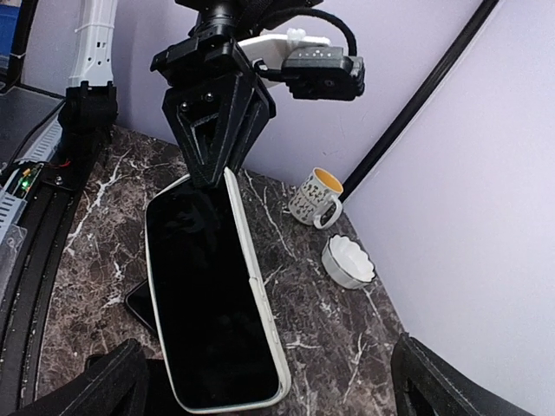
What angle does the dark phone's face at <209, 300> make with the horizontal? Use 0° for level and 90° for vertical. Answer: 63°
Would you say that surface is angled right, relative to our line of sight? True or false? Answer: false
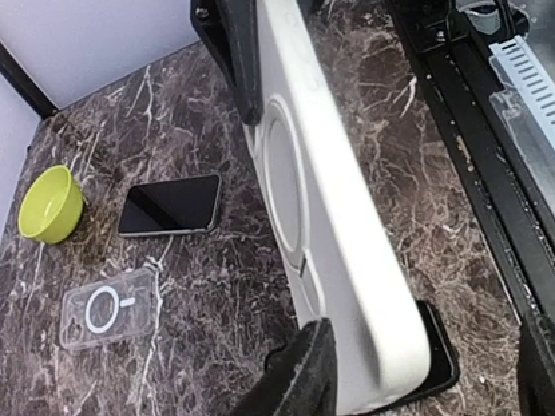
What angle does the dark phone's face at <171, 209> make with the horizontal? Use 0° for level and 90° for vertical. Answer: 3°
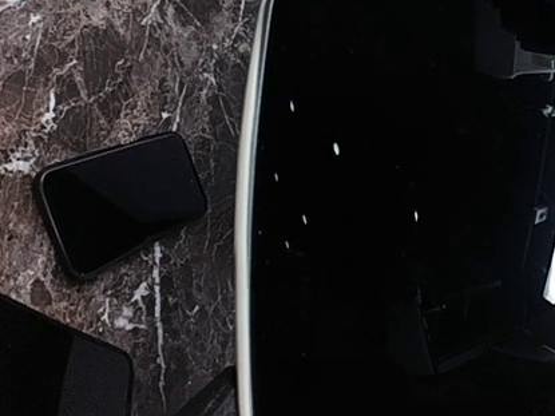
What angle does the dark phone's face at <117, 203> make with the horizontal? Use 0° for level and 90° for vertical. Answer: 2°
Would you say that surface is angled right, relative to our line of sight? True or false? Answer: true
